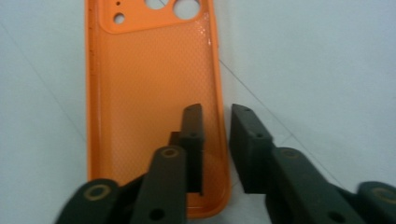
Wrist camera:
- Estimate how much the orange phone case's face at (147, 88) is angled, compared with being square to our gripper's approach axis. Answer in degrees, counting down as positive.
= -25
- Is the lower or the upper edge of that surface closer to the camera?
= The lower edge
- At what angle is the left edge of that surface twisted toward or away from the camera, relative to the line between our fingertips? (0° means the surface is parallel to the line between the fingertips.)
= 7 degrees away from the camera
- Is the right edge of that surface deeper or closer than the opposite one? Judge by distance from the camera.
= Closer
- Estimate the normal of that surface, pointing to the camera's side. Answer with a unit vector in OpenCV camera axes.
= x=-0.11, y=-0.12, z=-0.99
